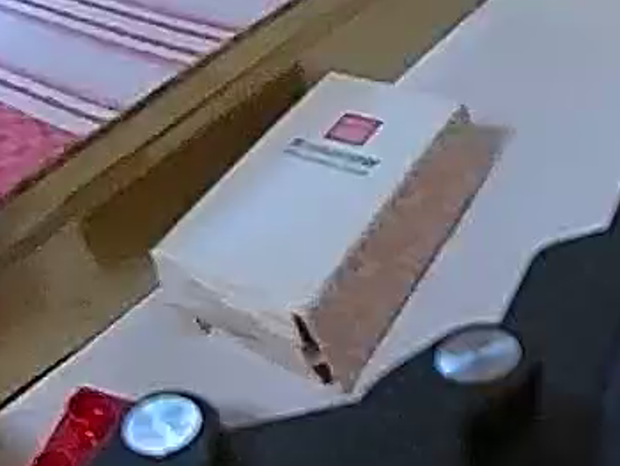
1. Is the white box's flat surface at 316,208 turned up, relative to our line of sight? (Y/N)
Y
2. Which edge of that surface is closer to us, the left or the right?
right
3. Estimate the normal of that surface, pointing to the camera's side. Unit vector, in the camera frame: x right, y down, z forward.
x=-0.20, y=-0.73, z=-0.65
